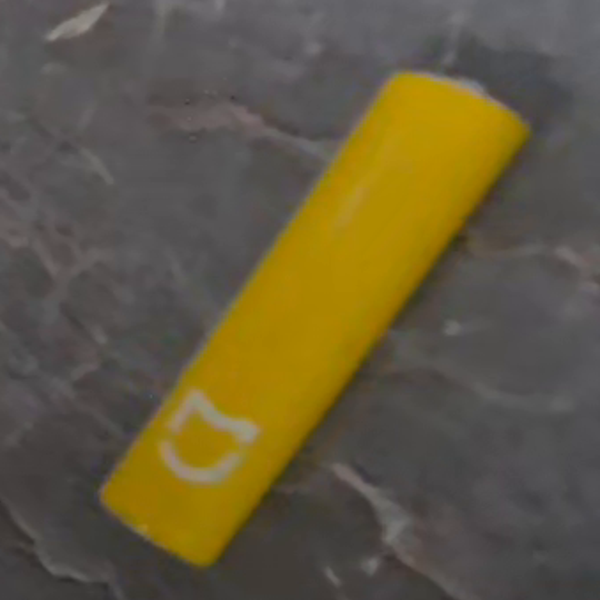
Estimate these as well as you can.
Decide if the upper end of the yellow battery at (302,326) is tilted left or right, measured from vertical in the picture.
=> Right.
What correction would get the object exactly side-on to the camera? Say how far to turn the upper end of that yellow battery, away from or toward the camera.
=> Turn it 4° toward the camera.
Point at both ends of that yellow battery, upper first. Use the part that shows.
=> (477,88) and (147,538)
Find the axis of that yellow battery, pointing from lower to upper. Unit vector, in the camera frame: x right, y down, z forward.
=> [0.53, -0.84, 0.08]
